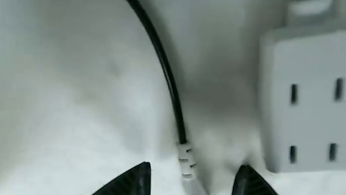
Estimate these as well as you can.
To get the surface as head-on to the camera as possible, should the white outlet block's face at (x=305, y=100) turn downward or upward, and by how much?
Turn it 17 deg up
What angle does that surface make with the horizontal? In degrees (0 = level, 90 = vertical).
5 deg
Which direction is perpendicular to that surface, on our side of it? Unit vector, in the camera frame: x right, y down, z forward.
x=-0.21, y=0.27, z=-0.94
